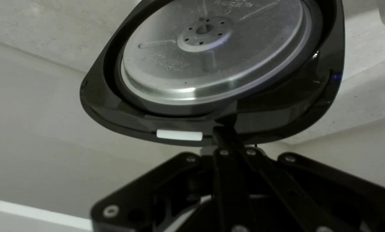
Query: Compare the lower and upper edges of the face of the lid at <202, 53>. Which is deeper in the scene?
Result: the upper edge
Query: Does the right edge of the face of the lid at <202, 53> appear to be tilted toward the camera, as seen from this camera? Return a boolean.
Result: true
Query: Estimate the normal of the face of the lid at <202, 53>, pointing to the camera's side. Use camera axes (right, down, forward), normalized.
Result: x=-0.28, y=-0.62, z=-0.74
